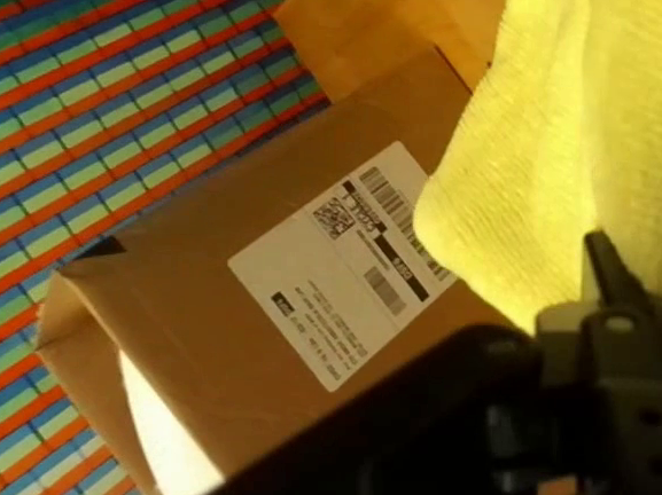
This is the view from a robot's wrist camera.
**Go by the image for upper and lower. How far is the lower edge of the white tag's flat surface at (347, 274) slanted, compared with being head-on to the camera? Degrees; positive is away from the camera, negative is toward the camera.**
-14

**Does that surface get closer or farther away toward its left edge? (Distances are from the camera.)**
Closer.

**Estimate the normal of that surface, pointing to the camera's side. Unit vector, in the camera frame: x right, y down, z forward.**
(0.36, -0.25, -0.90)

